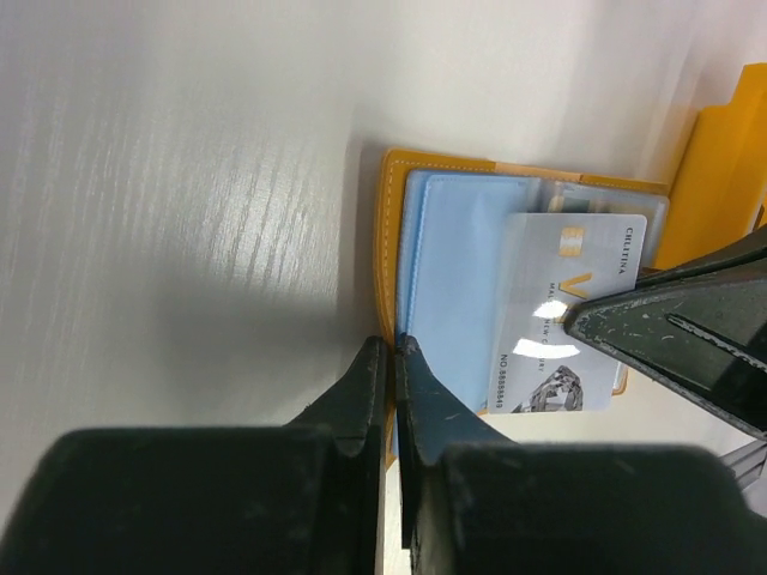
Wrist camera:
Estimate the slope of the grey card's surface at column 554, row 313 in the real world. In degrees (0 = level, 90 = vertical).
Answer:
23°
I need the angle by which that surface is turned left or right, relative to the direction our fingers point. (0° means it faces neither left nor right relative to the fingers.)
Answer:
18° right
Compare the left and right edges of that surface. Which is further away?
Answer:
Right
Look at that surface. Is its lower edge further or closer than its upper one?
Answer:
Further
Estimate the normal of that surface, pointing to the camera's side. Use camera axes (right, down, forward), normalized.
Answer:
[0.24, 0.31, -0.92]
